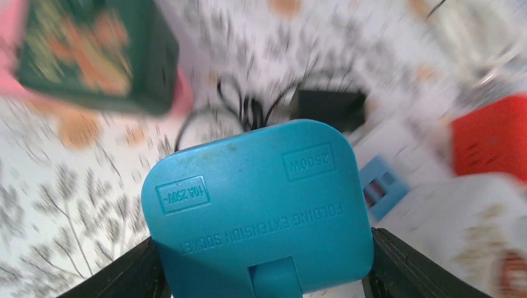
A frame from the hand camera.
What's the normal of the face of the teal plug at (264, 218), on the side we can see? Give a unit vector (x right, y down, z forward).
x=0.00, y=0.05, z=-1.00

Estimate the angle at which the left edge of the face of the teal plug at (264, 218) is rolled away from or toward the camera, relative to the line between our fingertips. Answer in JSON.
{"direction": "toward", "degrees": 2}

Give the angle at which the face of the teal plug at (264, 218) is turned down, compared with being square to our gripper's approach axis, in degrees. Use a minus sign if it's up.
-22

